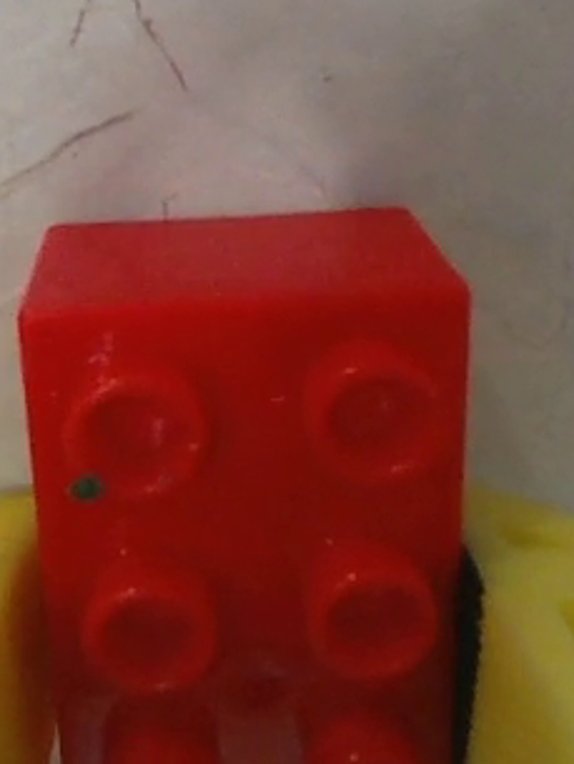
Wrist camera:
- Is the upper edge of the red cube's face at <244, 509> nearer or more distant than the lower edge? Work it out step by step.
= Normal (right, down, forward): [0.11, 0.42, -0.90]
Result: nearer
